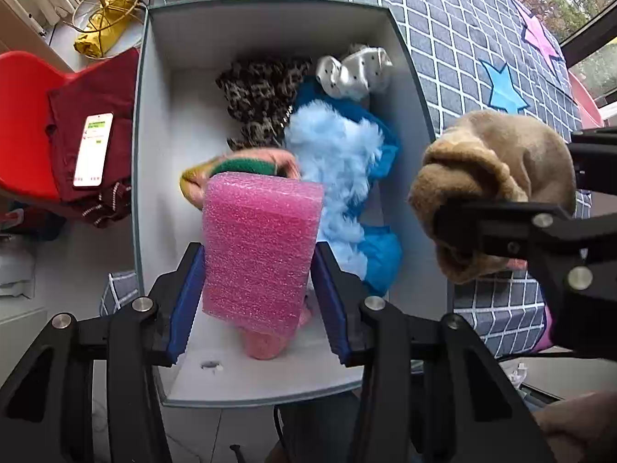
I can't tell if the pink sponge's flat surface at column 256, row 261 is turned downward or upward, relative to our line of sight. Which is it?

Downward

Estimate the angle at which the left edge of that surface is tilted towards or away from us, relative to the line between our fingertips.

16 degrees away from us

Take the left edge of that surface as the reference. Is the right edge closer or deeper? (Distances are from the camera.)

Closer

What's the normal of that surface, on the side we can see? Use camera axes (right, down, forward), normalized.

[-0.10, 0.36, -0.93]

